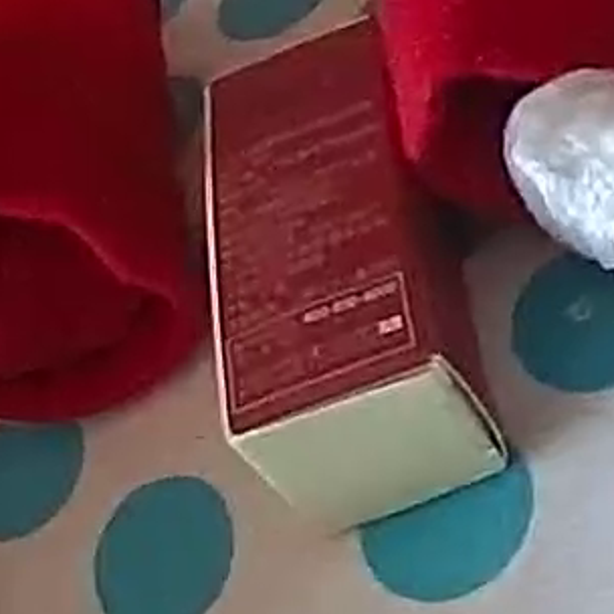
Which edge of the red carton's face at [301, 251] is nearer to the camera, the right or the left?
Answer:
the right edge
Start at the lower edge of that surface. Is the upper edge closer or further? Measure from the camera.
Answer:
further
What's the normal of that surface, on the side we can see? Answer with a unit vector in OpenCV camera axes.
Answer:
[-0.42, -0.52, -0.75]
